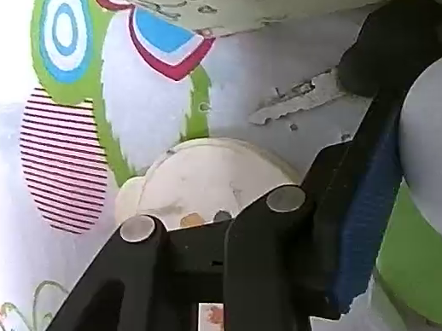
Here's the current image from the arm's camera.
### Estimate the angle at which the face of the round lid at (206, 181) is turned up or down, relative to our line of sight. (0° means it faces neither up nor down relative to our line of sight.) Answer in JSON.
{"direction": "down", "degrees": 5}

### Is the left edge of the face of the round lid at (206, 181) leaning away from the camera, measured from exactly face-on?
yes

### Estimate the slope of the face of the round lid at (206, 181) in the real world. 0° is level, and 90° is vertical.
6 degrees

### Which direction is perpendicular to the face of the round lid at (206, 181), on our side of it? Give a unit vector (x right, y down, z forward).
[-0.50, 0.05, -0.86]

